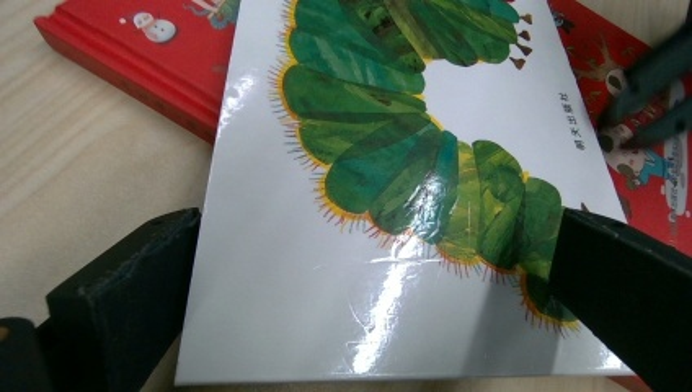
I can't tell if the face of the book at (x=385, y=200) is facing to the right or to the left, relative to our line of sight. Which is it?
to the right
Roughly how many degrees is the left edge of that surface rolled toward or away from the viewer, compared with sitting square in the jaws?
14 degrees toward the viewer
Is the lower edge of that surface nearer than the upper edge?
yes
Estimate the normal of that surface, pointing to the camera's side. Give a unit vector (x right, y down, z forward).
(0.24, -0.39, -0.89)
